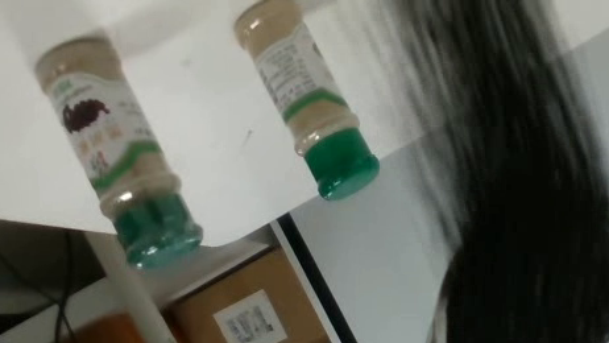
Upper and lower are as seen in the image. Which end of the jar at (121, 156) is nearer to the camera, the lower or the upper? the lower end
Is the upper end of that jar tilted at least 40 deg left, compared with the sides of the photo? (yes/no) no
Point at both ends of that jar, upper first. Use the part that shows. (68, 42) and (170, 262)
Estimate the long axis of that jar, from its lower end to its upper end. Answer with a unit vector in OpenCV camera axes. x=-0.40, y=-0.88, z=0.25
